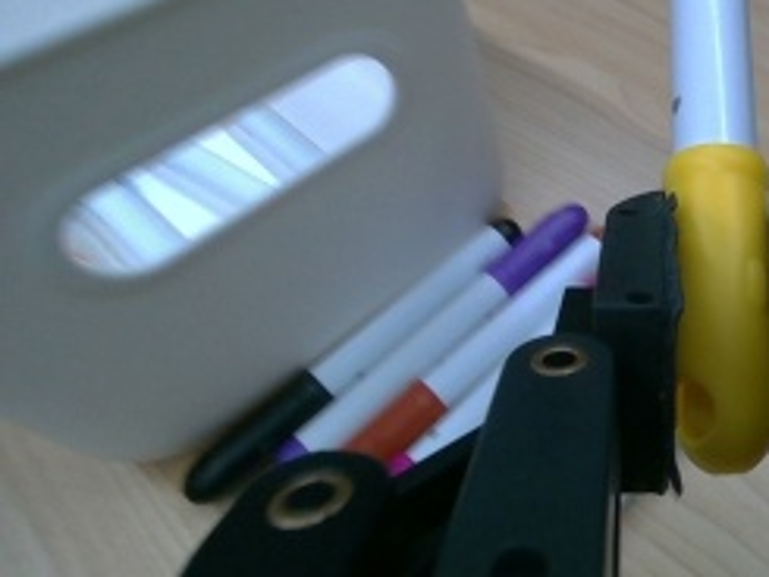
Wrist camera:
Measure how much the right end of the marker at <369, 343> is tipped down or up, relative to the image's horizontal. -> Up by 40°.
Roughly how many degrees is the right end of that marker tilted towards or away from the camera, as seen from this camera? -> Away from the camera by 5°.
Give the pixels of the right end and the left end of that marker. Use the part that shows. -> <515, 222> and <187, 494>
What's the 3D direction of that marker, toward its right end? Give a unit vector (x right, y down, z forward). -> [0.76, -0.63, 0.15]
